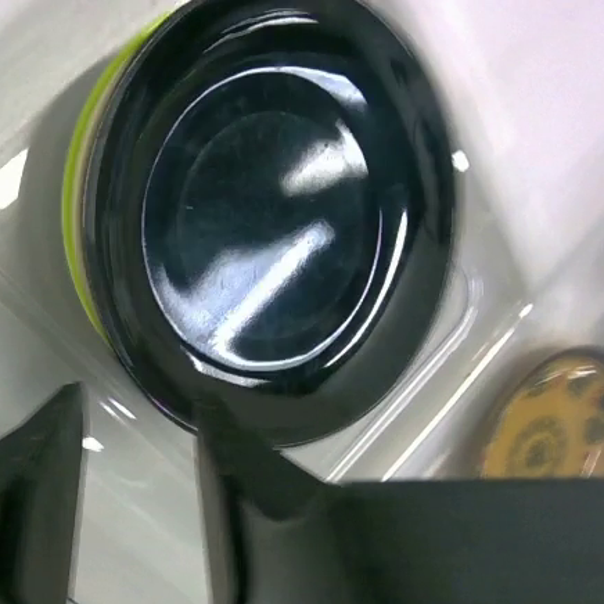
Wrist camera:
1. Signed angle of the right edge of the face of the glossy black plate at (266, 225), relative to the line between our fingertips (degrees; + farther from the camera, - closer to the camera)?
23
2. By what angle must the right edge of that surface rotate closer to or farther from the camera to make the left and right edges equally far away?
turn it 33 degrees closer to the camera
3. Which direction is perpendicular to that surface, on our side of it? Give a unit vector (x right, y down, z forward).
[0.59, 0.21, -0.78]
